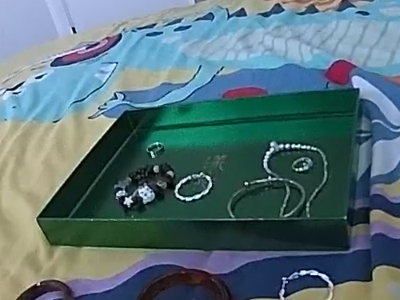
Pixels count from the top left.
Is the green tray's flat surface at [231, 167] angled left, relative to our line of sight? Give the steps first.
Normal (right, down, forward): (-0.27, -0.83, -0.49)
Result: Yes.
